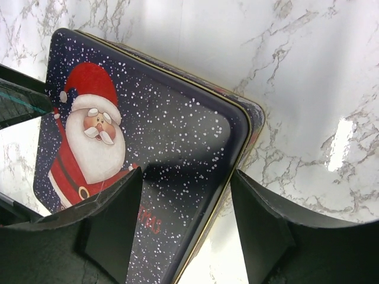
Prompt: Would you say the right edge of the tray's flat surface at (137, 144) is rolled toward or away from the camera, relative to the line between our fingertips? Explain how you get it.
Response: Normal (right, down, forward): [-0.50, 0.14, -0.86]
Line between the fingertips: [1.00, -0.01, 0.01]
Result: Toward

